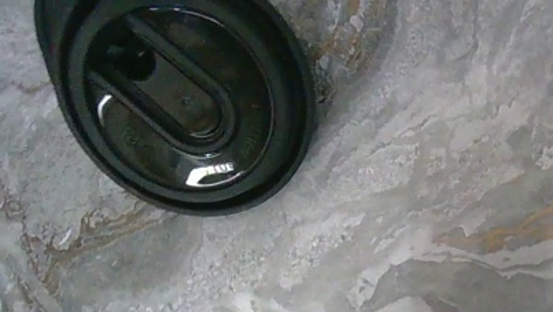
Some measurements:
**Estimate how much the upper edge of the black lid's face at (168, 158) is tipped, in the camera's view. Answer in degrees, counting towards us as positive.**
15

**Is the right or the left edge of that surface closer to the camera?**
right

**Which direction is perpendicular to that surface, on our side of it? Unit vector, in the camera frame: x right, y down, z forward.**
(-0.07, 0.24, -0.97)

